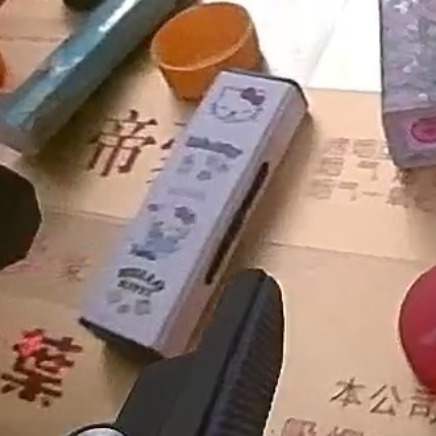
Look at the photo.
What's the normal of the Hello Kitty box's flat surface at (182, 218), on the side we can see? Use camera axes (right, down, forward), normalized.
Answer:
[-0.37, -0.50, -0.78]
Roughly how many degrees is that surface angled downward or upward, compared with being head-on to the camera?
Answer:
Upward by 34 degrees.
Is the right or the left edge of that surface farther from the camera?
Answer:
The left edge.
